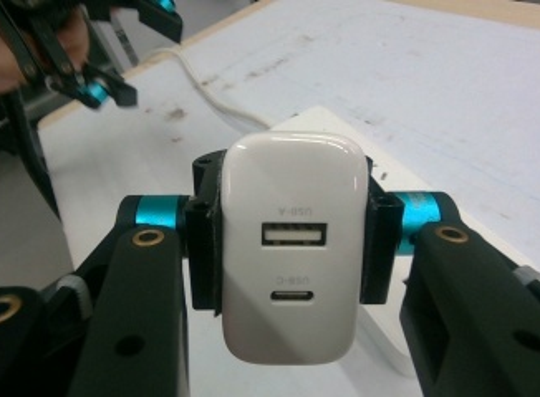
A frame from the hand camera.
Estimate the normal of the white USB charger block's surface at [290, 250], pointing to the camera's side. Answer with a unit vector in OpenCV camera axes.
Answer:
x=0.02, y=0.16, z=-0.99
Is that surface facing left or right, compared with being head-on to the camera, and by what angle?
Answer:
4° right
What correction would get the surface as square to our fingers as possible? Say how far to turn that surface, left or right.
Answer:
Turn it 3° right
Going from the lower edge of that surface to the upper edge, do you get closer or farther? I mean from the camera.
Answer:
Closer
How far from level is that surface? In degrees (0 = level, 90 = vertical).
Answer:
54°
